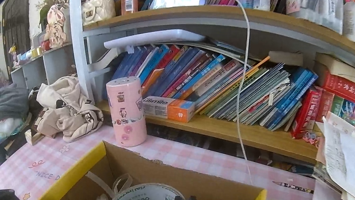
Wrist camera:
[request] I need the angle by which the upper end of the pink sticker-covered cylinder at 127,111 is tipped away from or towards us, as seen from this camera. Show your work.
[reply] Ends: upper 122,77; lower 134,145
Axis, lower to upper (right, down, forward): (-0.03, -0.94, -0.33)
Result: 22 degrees towards
